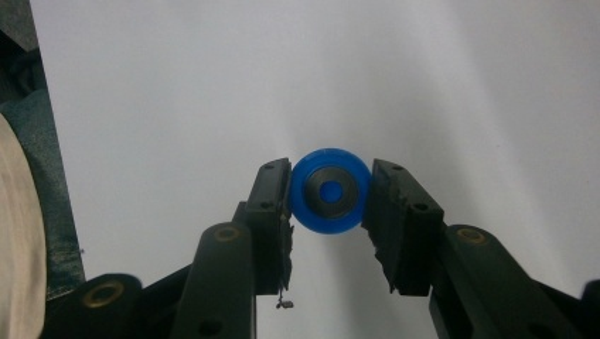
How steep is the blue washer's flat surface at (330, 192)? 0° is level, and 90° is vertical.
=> 12 deg.
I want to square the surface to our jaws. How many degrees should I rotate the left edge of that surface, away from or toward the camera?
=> 0 deg.
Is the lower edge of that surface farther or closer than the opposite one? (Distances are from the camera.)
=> Farther.
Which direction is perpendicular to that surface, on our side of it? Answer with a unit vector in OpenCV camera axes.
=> [0.00, 0.07, -1.00]
